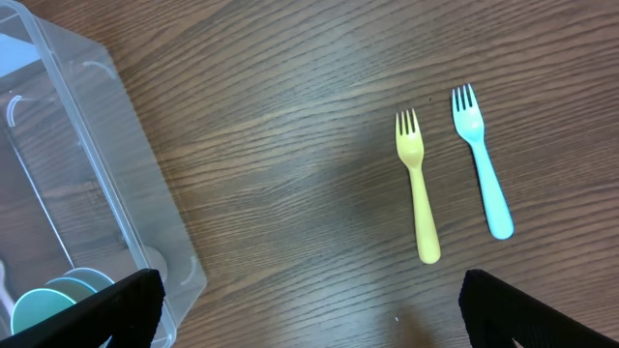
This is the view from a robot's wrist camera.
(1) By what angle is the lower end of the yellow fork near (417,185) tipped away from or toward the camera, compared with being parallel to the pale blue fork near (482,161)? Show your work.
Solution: Ends: lower (432,263); upper (403,111)
Axis, upper to lower (right, down, forward): (0.22, 0.97, 0.11)
Other ends: lower (506,238); upper (458,87)
Other axis, upper to lower: (0.35, 0.93, 0.10)
Result: 2 degrees toward the camera
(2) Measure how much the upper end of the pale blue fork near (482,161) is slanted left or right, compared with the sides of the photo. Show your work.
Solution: Ends: upper (458,87); lower (506,238)
Result: 17 degrees left
